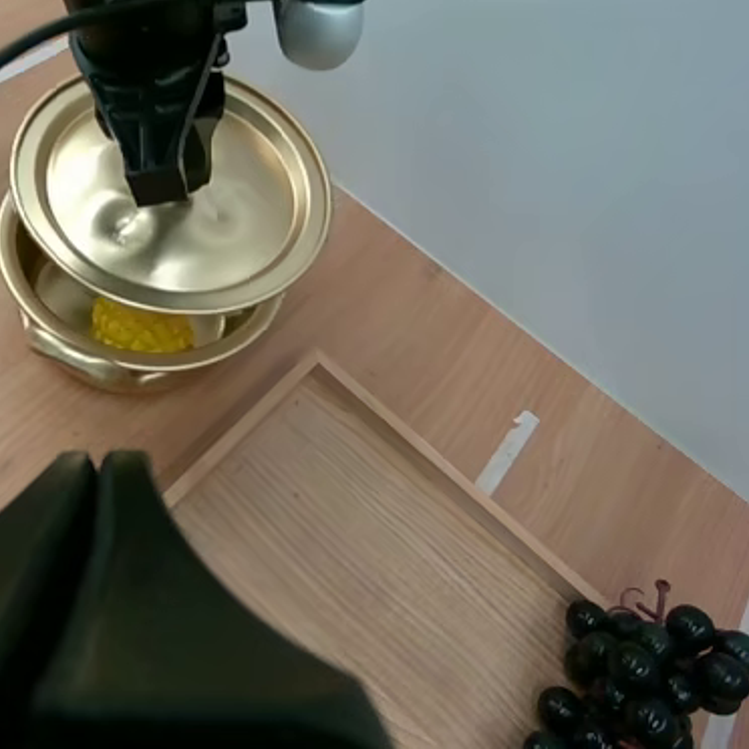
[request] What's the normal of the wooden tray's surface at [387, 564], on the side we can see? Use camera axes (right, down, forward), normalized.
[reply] [0.38, -0.47, -0.80]
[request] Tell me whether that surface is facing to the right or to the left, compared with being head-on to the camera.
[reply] To the right
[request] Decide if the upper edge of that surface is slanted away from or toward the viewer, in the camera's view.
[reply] Away from the viewer
